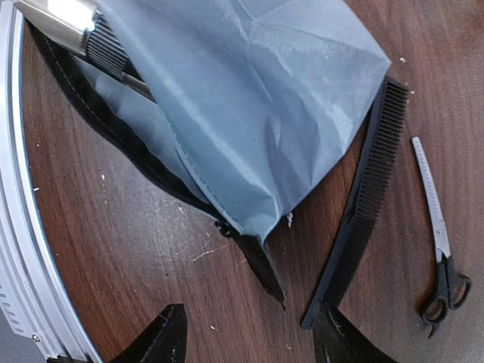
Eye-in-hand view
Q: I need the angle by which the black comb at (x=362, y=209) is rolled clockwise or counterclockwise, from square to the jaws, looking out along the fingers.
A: 17 degrees CW
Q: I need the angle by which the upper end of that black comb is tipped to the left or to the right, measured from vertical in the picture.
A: 19 degrees right
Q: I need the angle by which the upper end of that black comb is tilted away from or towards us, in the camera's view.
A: 8 degrees towards
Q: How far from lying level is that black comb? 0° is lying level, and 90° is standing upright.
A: 0 degrees
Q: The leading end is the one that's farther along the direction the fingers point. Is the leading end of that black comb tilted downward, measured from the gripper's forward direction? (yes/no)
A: no
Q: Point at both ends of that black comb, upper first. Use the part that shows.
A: (x=395, y=79) and (x=309, y=331)
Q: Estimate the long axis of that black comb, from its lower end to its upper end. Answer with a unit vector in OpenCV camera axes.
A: (0.27, -0.95, -0.14)
